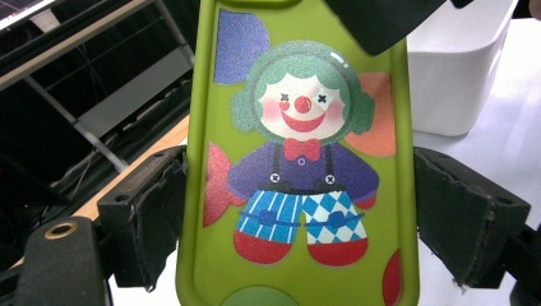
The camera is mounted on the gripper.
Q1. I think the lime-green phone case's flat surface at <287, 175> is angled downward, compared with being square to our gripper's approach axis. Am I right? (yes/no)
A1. No

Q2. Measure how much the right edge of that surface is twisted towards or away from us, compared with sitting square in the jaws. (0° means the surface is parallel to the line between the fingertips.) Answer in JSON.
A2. {"direction": "towards", "degrees": 1}

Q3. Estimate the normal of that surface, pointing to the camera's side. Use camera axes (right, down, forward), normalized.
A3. (-0.02, -0.20, -0.98)

